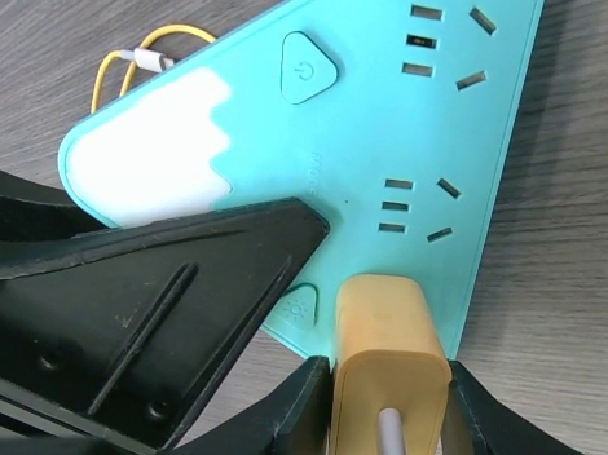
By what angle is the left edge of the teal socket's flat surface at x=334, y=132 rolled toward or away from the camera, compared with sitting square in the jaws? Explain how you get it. Normal (right, down, forward): [-0.03, 0.33, -0.94]
Line between the fingertips: [0.98, -0.01, -0.17]
Result: 7° toward the camera
